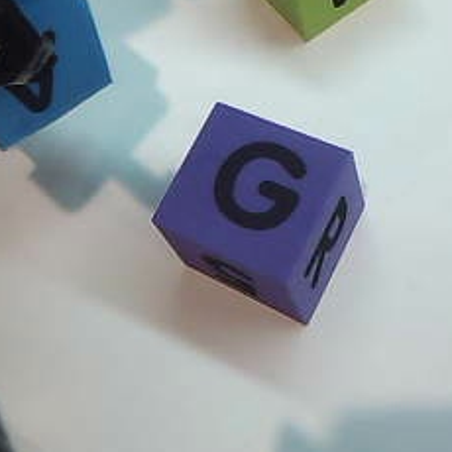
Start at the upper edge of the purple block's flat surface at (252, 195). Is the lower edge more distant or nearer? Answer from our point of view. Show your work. Normal (right, down, forward): (-0.18, -0.33, -0.93)
Result: nearer
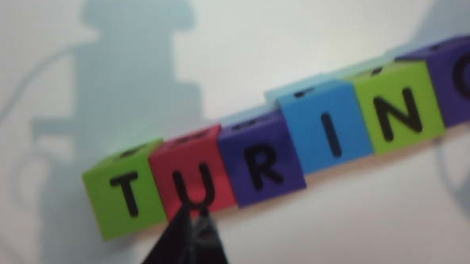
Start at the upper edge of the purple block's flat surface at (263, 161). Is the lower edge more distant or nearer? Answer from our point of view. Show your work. Normal (right, down, forward): (-0.05, 0.19, -0.98)
Result: more distant
